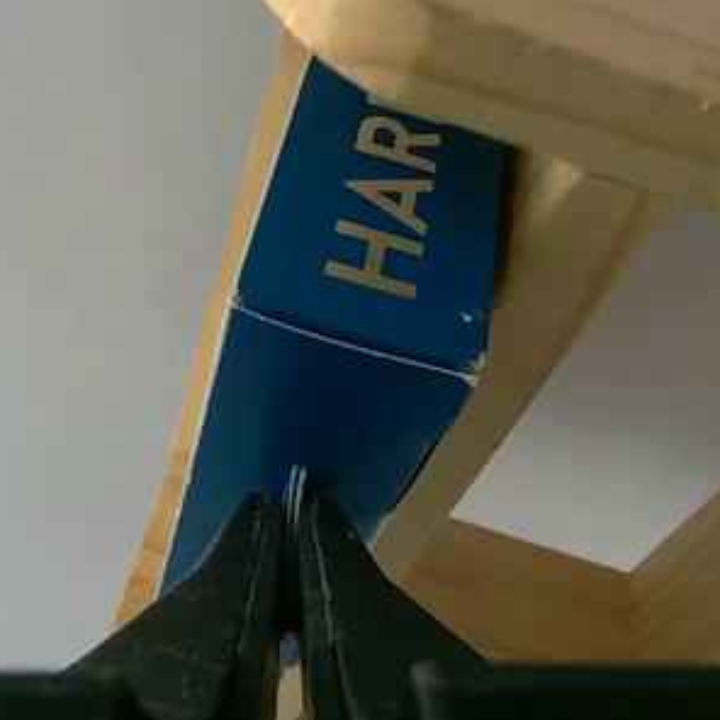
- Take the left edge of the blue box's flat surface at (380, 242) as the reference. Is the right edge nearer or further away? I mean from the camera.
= further away
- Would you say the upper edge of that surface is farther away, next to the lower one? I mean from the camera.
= yes
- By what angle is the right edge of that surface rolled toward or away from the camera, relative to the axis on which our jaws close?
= away by 10 degrees
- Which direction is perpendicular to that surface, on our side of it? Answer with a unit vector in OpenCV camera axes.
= (0.24, -0.62, -0.75)
